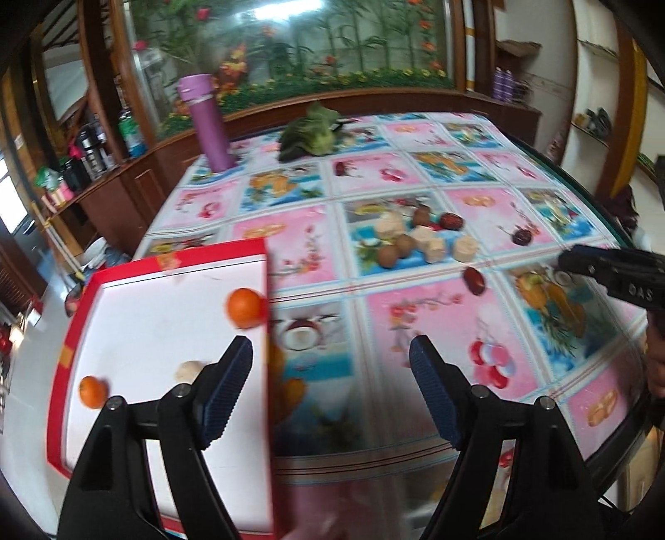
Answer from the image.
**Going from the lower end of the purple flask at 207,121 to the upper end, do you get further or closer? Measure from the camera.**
closer

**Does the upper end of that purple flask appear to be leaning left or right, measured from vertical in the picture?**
left

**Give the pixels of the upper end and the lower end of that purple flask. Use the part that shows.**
192,73 and 224,170

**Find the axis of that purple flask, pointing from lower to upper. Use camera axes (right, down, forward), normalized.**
x=-0.11, y=-0.66, z=-0.75

